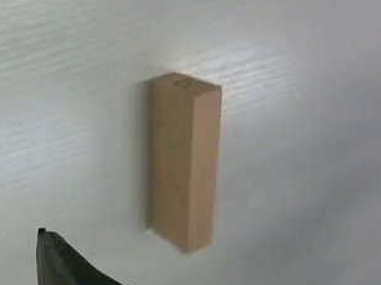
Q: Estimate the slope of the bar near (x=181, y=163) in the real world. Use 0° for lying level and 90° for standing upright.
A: 2°
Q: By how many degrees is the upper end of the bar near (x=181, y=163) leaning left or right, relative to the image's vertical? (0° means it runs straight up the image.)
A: right by 1°
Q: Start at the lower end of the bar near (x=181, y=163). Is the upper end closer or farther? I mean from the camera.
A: closer
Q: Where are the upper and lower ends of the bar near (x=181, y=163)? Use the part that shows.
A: (x=183, y=72) and (x=179, y=253)
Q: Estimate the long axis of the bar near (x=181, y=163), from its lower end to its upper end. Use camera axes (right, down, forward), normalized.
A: [0.01, -0.90, -0.44]
